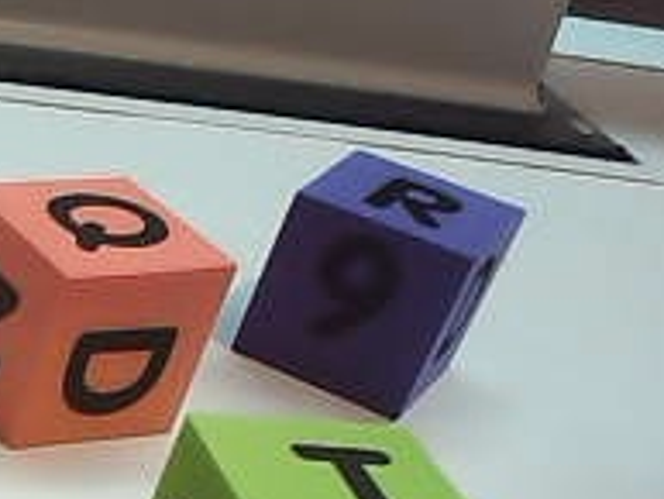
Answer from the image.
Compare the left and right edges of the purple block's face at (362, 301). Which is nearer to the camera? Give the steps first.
Normal (right, down, forward): [-0.30, 0.26, -0.92]
Result: the right edge
